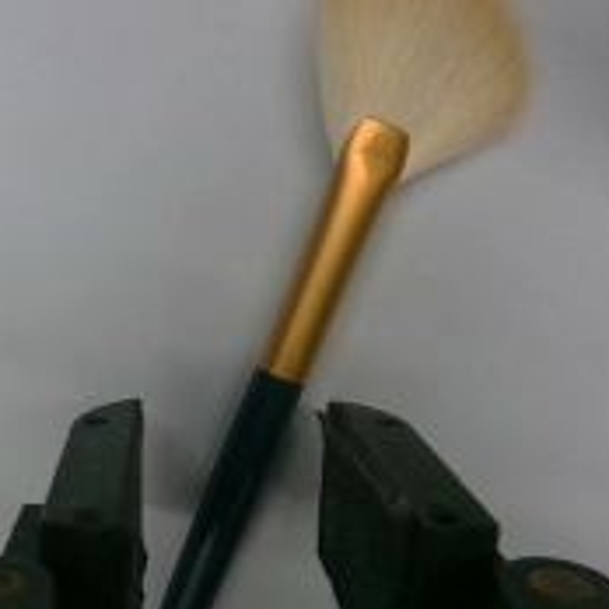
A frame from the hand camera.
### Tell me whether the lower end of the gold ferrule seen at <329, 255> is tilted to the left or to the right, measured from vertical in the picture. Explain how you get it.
Ends: lower <279, 377>; upper <383, 123>
Result: to the left

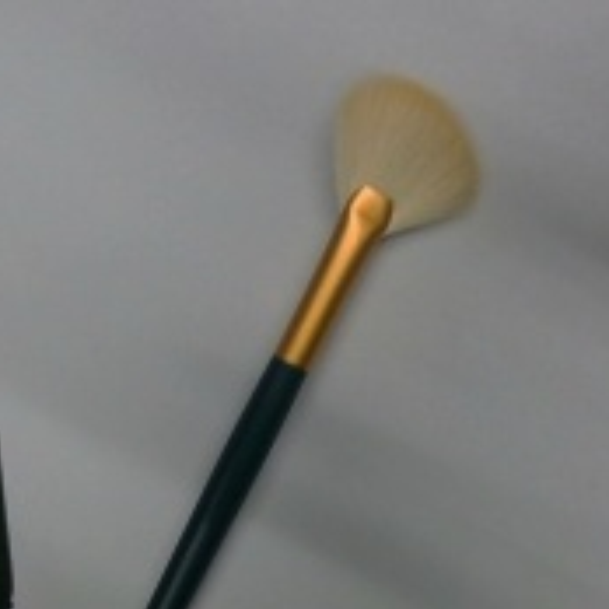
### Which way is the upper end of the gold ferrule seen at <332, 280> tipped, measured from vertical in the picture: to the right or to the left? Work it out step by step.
Ends: upper <378, 191>; lower <289, 364>
Result: to the right

